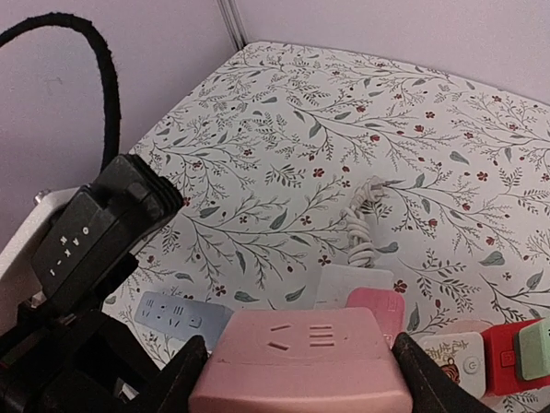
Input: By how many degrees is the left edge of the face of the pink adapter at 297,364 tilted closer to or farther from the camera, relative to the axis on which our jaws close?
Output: farther by 1 degree
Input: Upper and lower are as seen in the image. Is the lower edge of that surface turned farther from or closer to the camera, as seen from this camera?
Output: closer
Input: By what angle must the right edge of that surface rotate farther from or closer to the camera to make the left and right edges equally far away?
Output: turn it farther from the camera by 3 degrees
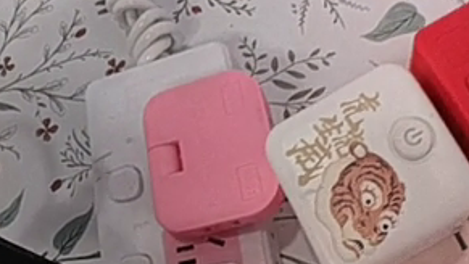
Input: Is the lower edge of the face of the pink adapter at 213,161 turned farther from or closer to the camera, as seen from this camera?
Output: closer
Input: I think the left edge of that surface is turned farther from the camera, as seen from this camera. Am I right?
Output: yes
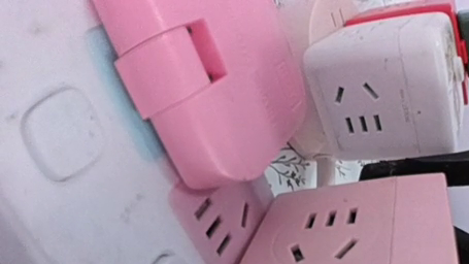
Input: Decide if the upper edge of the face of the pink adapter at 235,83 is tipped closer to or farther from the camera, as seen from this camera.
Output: farther
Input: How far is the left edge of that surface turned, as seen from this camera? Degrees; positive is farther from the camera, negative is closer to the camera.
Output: -54
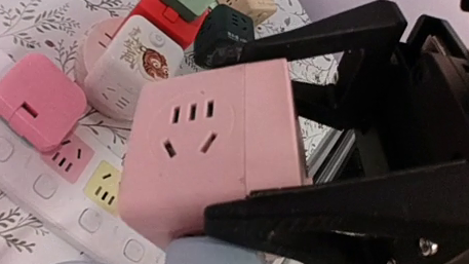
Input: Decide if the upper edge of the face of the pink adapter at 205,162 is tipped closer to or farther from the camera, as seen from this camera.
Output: farther
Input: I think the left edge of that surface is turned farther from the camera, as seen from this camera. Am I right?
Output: yes
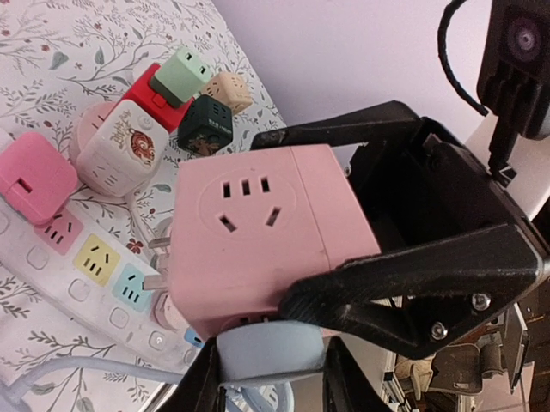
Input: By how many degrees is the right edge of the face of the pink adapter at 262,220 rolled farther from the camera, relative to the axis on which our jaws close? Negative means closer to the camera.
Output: -2
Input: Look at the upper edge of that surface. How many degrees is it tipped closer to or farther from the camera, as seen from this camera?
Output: farther by 41 degrees
